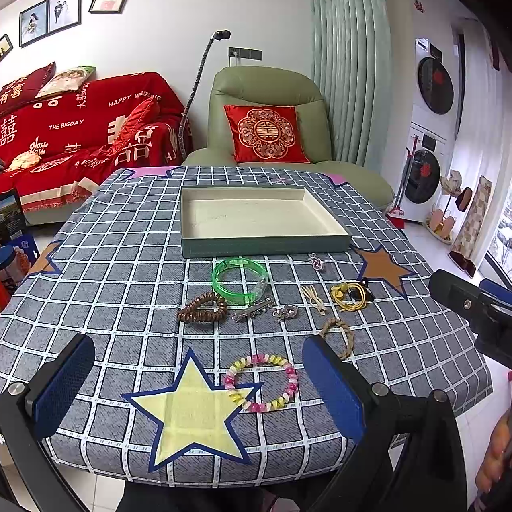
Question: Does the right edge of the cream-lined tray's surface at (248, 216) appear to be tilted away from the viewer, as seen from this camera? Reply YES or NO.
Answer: YES

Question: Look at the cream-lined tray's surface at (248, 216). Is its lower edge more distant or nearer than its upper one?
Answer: Nearer.

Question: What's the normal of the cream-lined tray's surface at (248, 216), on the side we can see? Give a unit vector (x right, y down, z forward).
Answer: x=0.14, y=-0.79, z=-0.60

